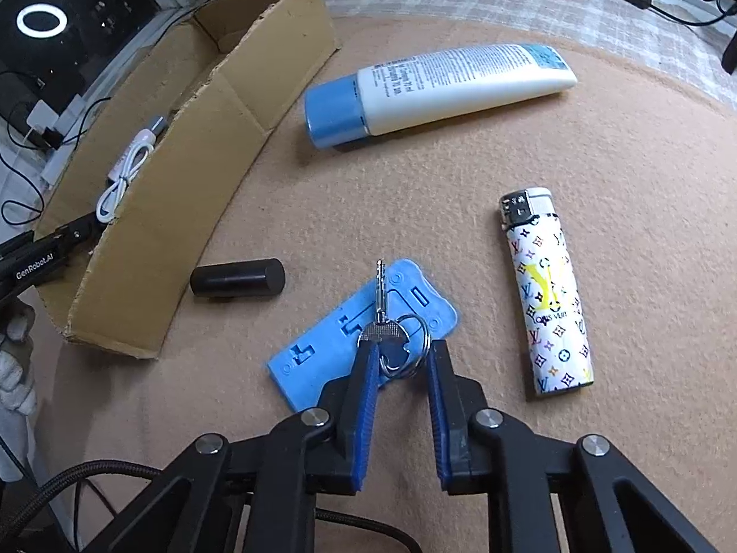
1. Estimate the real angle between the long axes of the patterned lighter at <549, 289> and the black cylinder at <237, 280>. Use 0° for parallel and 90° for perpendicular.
86 deg
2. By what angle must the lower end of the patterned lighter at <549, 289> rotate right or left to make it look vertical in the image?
Turn it 12 deg left
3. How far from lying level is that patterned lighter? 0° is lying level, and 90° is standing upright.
0 deg
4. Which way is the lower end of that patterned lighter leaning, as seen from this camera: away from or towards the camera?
Towards
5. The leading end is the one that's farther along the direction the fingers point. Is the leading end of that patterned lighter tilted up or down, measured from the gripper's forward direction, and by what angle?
52 deg up
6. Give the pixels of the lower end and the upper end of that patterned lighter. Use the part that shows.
<566, 391> and <524, 189>
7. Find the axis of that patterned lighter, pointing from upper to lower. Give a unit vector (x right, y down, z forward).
[0.04, 0.93, -0.35]
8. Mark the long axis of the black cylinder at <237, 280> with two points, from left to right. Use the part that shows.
<190, 282> and <285, 277>
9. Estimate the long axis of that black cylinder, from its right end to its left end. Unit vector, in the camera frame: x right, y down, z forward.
[-0.96, 0.06, 0.27]
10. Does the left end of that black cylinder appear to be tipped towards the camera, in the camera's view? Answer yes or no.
No
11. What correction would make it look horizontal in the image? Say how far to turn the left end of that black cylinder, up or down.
Turn it 3 deg up
